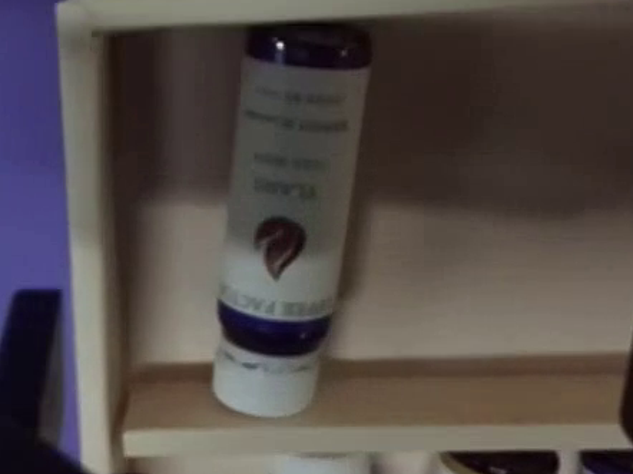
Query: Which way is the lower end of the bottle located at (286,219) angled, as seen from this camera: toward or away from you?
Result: away from me
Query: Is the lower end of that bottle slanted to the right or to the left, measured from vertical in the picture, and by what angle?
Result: 7° to the left
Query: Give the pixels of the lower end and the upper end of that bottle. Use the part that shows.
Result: (262,416) and (310,21)
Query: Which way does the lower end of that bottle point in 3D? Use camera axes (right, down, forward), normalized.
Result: x=-0.12, y=0.94, z=0.32
